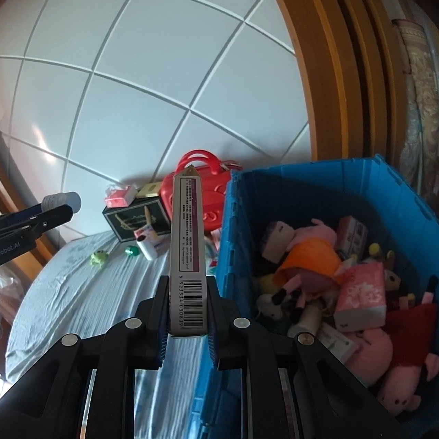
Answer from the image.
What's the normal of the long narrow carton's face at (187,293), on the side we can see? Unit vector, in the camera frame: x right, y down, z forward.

(-0.06, -0.59, -0.81)

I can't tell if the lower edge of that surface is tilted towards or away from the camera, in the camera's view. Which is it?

Towards

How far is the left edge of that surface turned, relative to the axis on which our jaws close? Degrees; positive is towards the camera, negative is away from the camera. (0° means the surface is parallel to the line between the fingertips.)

-11

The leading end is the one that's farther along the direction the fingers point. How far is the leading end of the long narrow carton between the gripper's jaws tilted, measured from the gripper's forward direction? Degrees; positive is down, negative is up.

-44

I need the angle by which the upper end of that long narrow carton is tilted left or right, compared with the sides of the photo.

Left by 2 degrees

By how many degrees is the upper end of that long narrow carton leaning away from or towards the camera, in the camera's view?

Away by 29 degrees

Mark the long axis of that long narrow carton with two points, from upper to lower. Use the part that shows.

(183,167) and (190,336)

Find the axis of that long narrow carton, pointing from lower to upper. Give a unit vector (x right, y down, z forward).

(-0.12, -0.84, 0.53)

